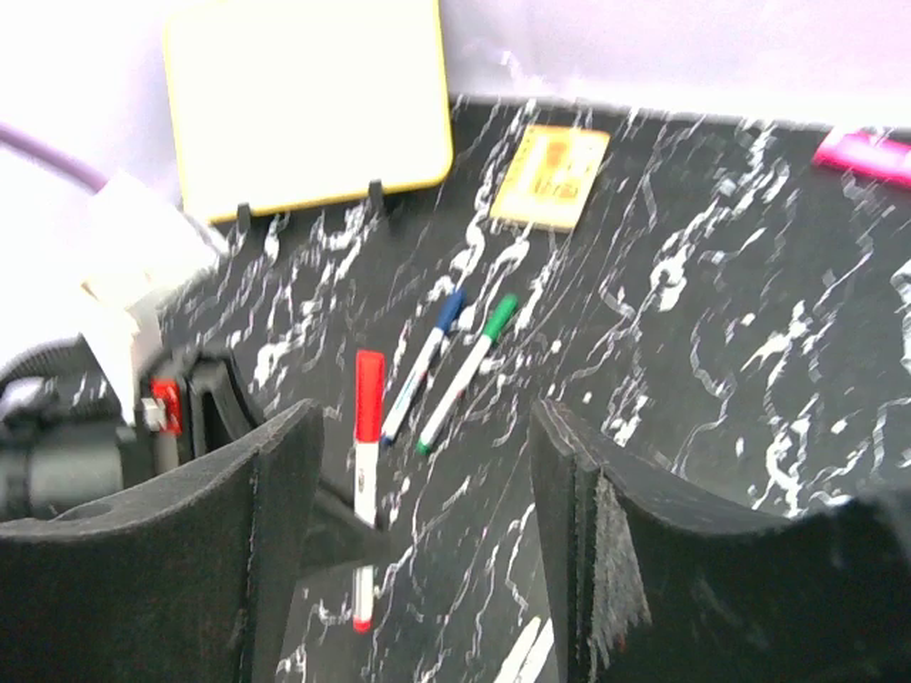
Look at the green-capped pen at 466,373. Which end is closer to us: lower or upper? The lower end.
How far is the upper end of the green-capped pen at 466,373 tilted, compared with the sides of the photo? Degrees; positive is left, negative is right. -32
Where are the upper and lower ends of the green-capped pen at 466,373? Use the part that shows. 514,295 and 417,450
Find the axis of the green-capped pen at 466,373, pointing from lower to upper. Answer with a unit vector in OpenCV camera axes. [0.52, -0.81, 0.28]
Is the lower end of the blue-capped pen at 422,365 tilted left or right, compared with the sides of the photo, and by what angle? 27° left.
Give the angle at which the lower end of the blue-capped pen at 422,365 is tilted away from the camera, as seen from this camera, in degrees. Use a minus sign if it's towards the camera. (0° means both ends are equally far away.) -16
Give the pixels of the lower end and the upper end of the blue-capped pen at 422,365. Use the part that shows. 381,443 and 462,288
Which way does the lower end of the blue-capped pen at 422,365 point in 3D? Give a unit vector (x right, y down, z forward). [-0.43, 0.84, -0.34]
